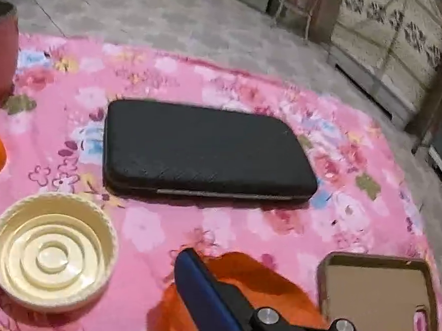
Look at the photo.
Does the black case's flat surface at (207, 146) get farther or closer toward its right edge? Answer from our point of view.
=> Farther
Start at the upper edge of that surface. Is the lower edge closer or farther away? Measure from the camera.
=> Closer
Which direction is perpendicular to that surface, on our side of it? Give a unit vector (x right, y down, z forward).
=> x=0.34, y=-0.66, z=-0.67
